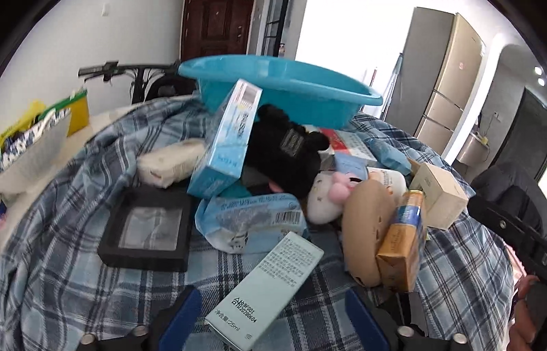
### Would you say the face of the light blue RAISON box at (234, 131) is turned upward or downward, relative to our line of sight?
up

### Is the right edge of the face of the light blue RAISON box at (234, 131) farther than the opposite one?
yes

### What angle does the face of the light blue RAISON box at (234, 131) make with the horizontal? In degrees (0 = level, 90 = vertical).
36 degrees

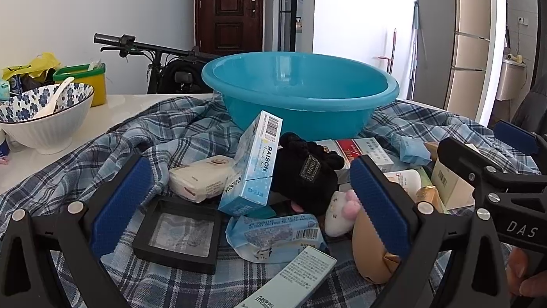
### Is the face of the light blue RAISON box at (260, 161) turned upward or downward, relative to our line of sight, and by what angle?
25 degrees up

